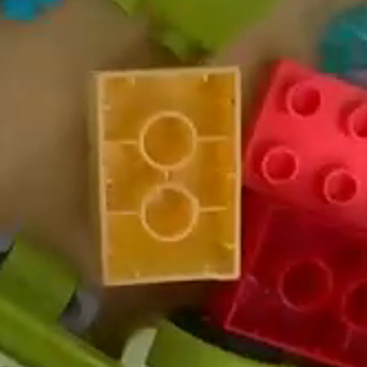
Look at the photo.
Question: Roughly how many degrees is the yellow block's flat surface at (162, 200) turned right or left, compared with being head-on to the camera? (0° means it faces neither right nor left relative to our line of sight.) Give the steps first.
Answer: Normal (right, down, forward): (0.18, 0.09, -0.98)
Result: right by 9°

